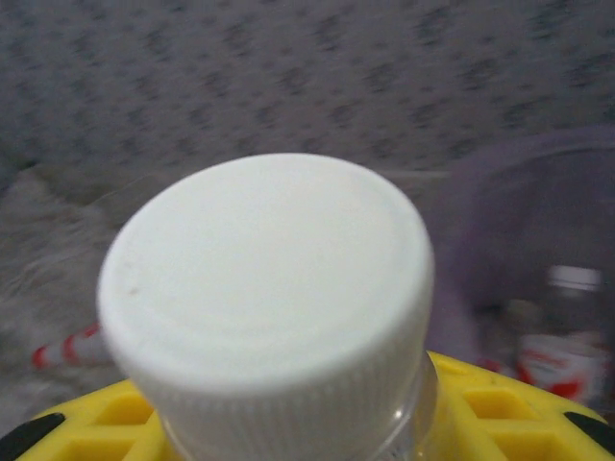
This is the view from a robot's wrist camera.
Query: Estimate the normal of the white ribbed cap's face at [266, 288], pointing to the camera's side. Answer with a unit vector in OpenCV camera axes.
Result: [-0.06, -0.66, -0.75]
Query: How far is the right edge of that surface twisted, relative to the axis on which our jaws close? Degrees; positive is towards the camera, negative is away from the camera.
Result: 2
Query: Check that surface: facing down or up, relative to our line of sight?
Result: Up
